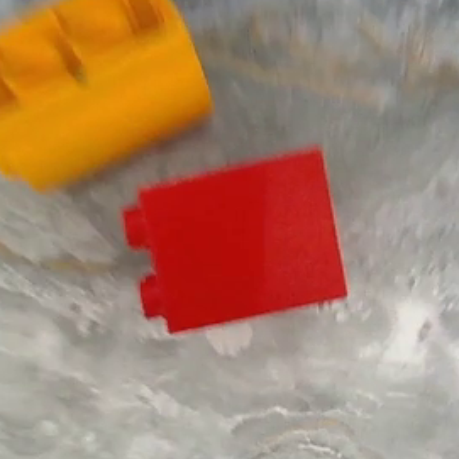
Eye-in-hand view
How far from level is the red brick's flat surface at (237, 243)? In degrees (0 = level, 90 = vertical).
1°.
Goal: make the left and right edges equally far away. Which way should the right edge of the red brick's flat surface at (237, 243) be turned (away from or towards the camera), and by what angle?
Turn it 3° towards the camera.
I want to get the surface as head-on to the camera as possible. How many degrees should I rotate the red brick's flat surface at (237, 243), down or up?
Turn it 3° up.
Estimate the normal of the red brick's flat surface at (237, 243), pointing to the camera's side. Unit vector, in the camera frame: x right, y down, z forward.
x=0.04, y=0.04, z=-1.00
